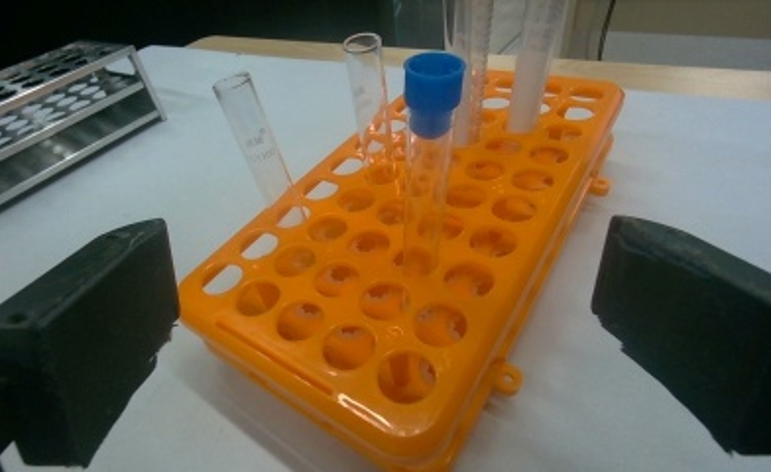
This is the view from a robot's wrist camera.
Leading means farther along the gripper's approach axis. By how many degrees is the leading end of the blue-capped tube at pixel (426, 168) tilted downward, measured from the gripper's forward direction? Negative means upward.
63
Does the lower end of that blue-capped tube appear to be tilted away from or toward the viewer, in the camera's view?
away
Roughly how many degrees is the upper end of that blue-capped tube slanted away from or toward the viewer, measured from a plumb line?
2 degrees toward
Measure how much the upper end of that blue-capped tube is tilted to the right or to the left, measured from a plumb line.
6 degrees right
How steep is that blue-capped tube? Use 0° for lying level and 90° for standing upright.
84 degrees
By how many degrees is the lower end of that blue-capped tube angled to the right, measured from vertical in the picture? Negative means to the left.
-4
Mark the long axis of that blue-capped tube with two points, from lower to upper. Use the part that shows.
(418, 275) and (434, 52)
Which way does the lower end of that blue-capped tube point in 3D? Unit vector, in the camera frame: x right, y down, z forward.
[0.01, 0.70, 0.71]
